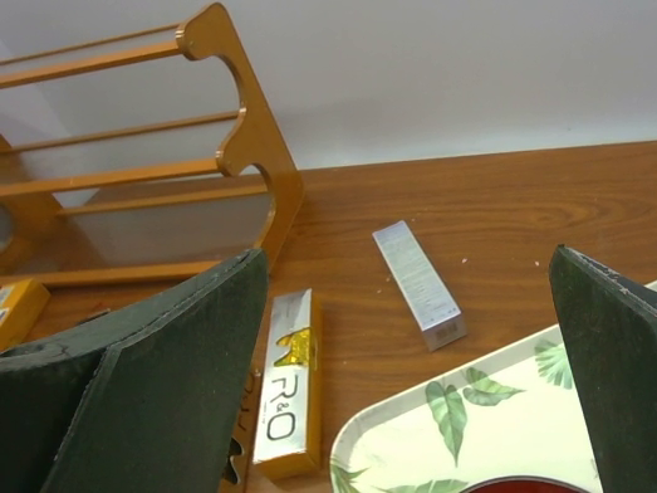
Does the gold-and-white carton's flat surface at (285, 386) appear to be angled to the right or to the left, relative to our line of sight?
left
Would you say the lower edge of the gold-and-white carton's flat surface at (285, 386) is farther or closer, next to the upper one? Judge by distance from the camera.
closer
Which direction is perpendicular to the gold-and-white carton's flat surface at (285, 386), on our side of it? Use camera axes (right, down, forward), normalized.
[-0.31, -0.70, -0.64]
